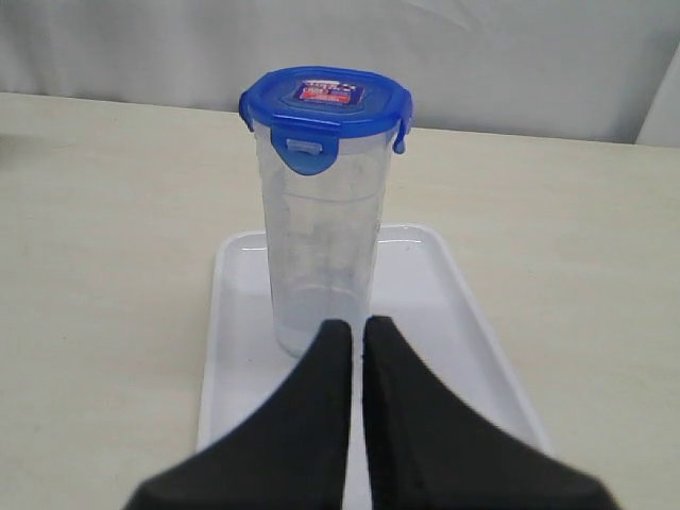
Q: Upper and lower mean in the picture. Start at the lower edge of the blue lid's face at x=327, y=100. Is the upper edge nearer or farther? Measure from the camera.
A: farther
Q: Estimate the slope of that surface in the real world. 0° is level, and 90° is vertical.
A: 2°
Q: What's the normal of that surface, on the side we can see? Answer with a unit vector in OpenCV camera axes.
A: x=0.05, y=-0.79, z=-0.61
